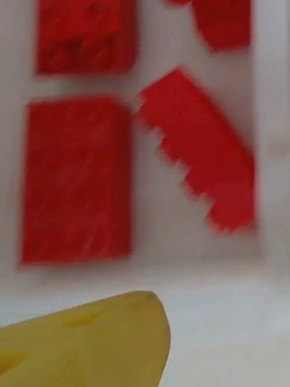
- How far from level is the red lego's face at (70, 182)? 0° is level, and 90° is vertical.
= 4°
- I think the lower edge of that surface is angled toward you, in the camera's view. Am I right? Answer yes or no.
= Yes
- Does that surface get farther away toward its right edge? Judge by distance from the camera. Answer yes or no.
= No
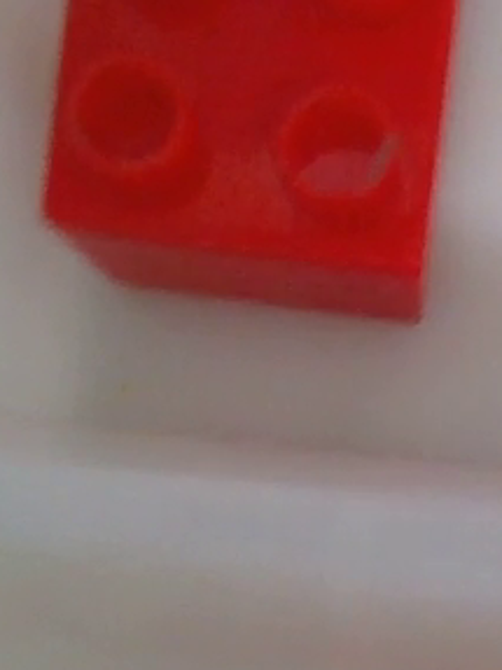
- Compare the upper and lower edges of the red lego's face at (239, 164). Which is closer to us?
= The lower edge
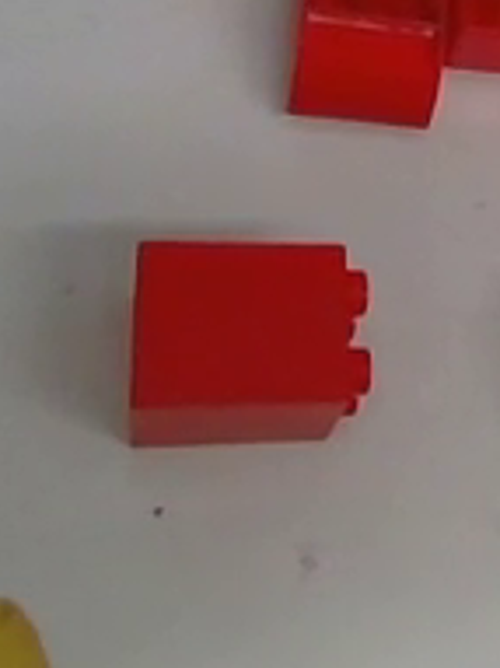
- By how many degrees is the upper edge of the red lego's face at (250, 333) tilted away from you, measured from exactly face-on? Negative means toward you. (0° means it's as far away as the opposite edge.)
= 15
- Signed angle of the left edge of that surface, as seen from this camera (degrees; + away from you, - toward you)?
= -5
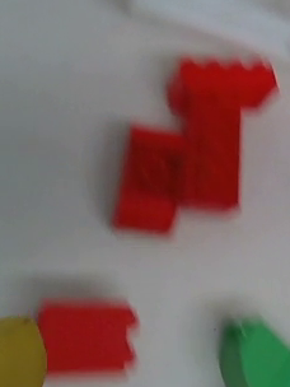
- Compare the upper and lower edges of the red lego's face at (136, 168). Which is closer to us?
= The lower edge
